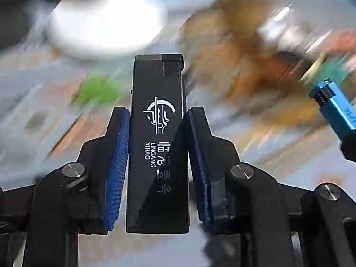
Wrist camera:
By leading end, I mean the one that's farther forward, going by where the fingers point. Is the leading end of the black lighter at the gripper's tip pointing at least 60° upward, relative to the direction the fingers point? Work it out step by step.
Ends: upper <157, 54>; lower <158, 233>
Axis, lower to upper (right, down, forward): [-0.04, -0.96, 0.27]
Fingers: [-0.08, -0.55, 0.83]
Result: Nope
